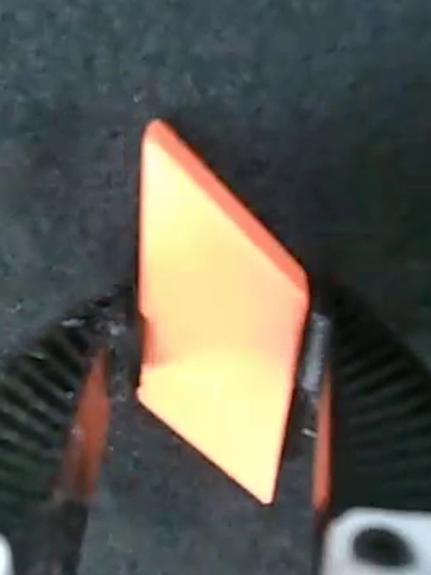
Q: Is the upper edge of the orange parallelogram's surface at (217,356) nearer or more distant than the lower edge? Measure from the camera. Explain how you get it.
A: Normal (right, down, forward): (-0.13, 0.63, -0.77)
Result: nearer
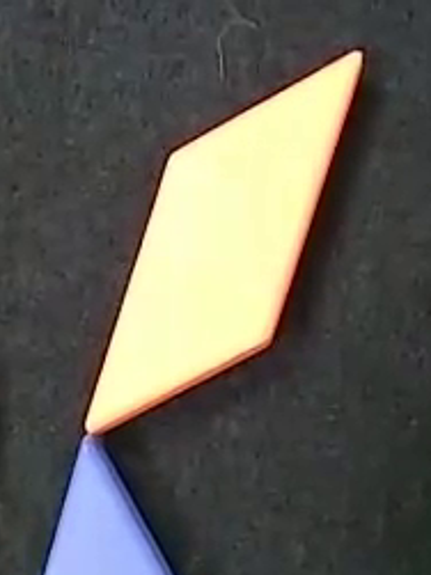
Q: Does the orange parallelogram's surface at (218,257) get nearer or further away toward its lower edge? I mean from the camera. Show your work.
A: Normal (right, down, forward): (-0.20, -0.22, -0.95)
Result: nearer
